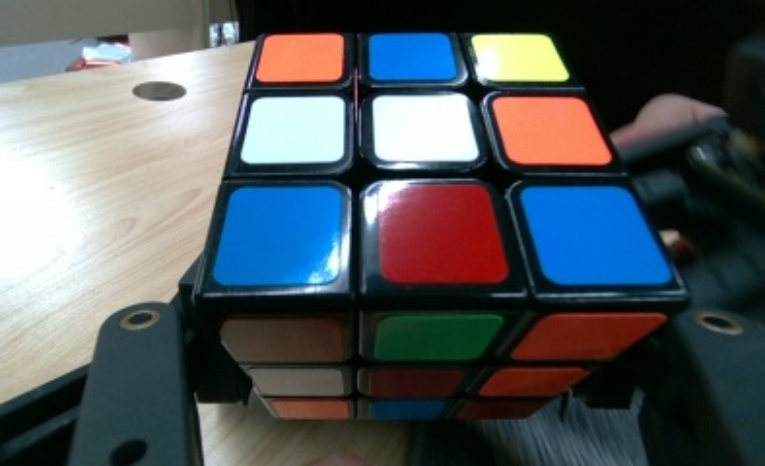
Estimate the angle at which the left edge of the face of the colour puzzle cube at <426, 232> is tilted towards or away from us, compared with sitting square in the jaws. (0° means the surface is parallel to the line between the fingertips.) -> 0 degrees
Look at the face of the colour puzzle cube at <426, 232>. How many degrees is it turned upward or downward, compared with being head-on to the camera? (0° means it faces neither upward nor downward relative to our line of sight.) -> 33 degrees upward
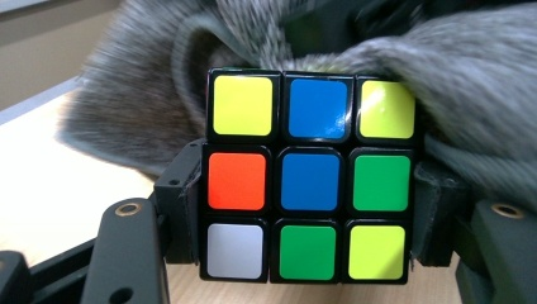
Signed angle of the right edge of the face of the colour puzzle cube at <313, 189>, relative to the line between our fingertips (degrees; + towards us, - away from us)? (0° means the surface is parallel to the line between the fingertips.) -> 2
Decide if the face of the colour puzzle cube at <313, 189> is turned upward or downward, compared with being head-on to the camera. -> Downward
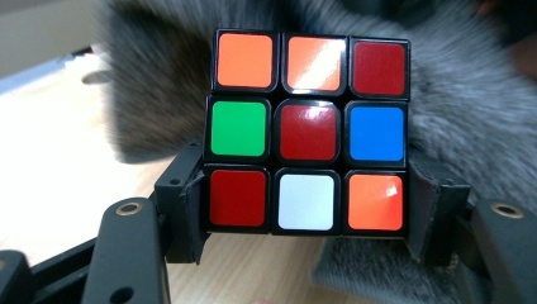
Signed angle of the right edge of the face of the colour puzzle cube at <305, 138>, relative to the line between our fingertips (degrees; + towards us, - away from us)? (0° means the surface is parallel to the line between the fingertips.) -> 0
